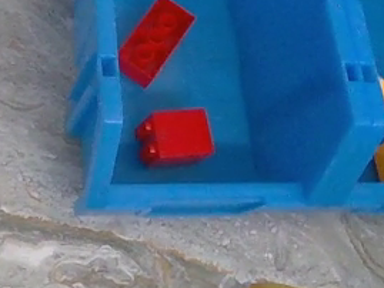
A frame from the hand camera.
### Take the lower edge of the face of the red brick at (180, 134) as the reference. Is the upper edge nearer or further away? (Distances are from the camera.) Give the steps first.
Normal (right, down, forward): [0.35, -0.25, -0.90]
Result: further away

